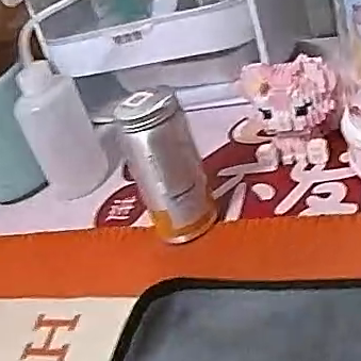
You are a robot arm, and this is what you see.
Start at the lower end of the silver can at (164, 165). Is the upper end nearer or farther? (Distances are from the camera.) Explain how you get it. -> Ends: upper (138, 91); lower (192, 239)
Axis, lower to upper (right, down, forward): x=-0.34, y=-0.84, z=-0.43
Result: Nearer.
